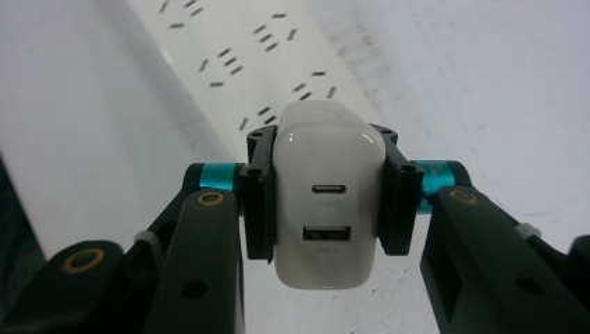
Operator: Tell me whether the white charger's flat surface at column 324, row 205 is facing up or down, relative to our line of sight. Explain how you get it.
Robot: Normal (right, down, forward): x=-0.01, y=0.29, z=-0.96
Result: Down
